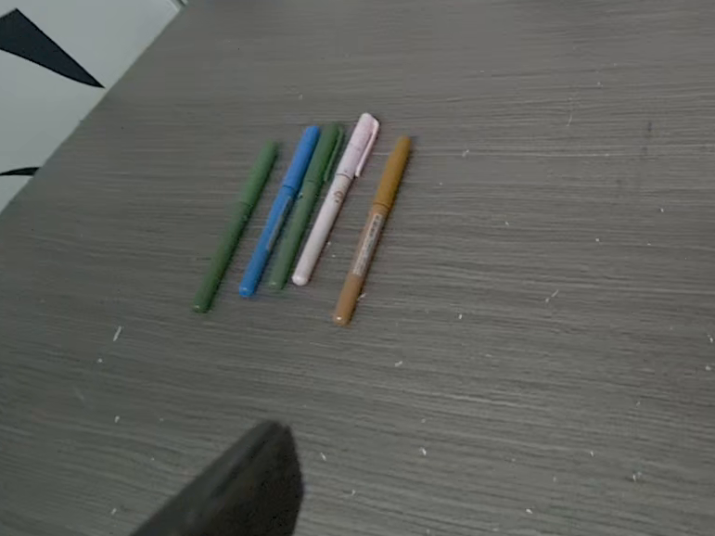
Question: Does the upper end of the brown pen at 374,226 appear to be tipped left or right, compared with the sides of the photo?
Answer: right

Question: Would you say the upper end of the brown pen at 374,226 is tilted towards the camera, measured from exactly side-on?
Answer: no

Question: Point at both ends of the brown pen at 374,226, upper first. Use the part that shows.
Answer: 406,136 and 339,324

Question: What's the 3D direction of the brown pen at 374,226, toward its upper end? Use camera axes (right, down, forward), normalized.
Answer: [0.29, -0.88, 0.38]

